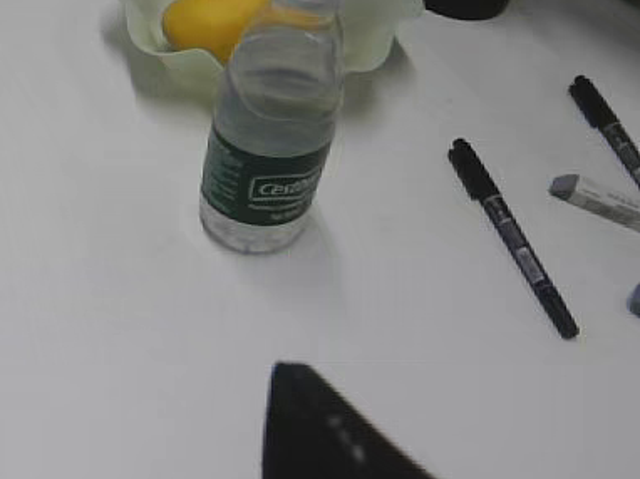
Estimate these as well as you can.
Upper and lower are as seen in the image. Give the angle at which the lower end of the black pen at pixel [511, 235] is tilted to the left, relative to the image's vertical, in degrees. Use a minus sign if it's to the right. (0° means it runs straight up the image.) -32
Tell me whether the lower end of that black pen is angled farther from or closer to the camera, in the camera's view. Closer to the camera.
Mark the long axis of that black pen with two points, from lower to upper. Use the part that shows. [573, 336] and [453, 141]
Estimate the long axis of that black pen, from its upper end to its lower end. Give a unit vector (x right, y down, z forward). x=0.30, y=0.77, z=-0.56
